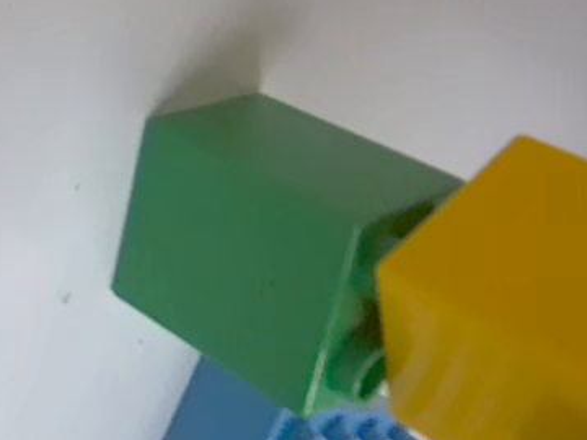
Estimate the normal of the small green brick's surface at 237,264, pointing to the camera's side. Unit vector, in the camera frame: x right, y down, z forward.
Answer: x=-0.44, y=0.24, z=-0.86
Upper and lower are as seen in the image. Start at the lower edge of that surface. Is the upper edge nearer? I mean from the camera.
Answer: yes
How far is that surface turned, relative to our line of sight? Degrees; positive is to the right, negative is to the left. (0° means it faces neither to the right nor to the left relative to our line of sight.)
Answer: -30
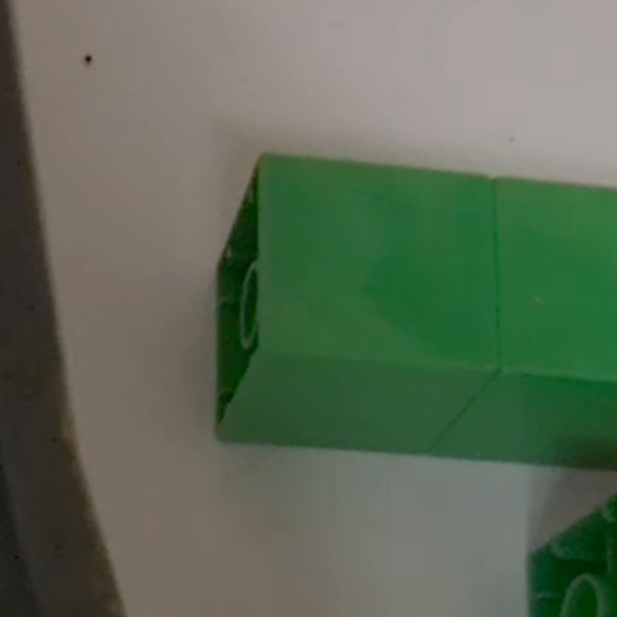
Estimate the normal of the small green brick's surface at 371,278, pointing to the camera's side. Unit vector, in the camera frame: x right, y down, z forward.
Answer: x=0.30, y=-0.47, z=-0.83
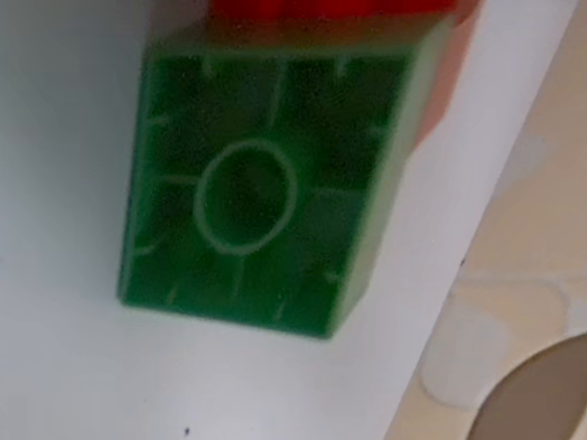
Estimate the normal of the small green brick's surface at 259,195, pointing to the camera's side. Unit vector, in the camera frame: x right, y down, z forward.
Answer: x=-0.25, y=0.17, z=-0.95
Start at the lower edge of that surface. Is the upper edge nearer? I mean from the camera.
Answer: yes
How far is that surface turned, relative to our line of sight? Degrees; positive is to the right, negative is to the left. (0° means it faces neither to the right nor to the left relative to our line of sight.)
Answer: -16
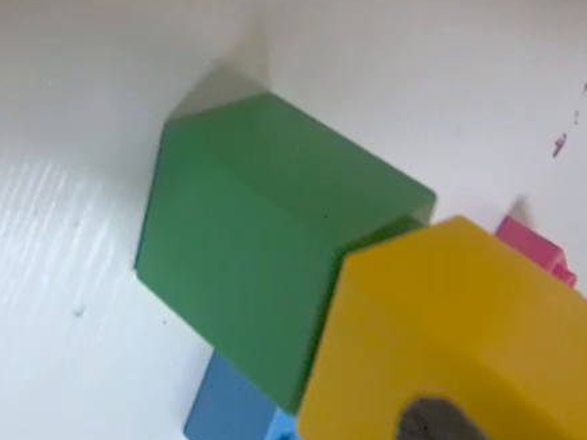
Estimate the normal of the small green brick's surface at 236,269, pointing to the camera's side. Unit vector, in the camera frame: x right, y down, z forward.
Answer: x=-0.50, y=0.32, z=-0.81
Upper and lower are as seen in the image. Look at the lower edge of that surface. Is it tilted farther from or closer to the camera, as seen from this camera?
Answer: farther
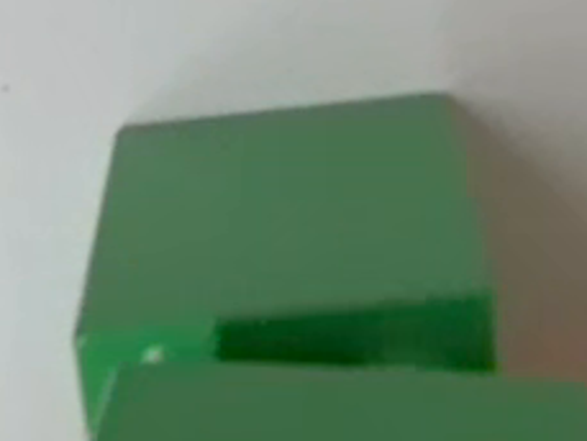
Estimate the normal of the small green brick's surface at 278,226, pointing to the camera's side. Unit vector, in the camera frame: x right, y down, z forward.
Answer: x=-0.05, y=-0.86, z=-0.51
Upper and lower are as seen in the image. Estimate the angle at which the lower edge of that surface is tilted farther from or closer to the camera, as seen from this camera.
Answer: 59° closer
